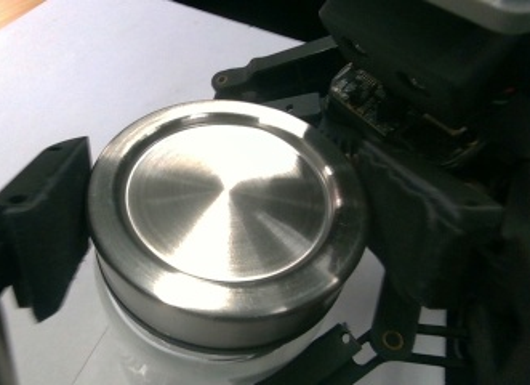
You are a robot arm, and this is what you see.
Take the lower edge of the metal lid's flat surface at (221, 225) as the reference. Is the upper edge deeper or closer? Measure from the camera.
Deeper.
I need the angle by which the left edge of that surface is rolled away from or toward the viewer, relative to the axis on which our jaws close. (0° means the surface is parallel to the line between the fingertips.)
0 degrees.
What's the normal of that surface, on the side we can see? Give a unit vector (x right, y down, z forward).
(0.14, -0.56, -0.81)
